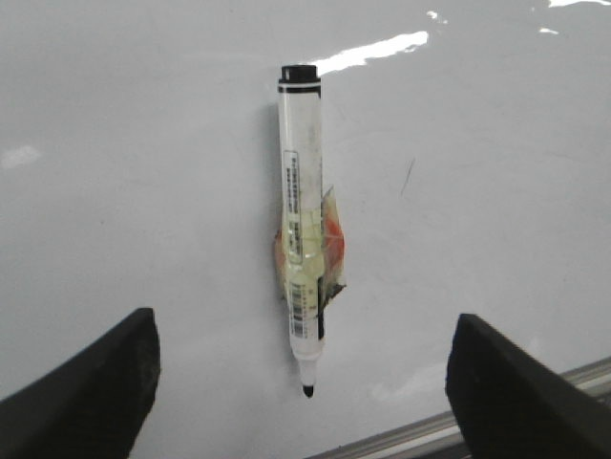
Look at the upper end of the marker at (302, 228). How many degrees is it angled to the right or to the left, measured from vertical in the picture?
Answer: 2° left
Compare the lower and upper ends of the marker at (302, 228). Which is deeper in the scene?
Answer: lower
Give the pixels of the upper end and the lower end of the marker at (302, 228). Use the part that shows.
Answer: (297, 65) and (308, 397)
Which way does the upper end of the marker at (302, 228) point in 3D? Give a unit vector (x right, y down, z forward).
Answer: (-0.03, -0.93, -0.37)
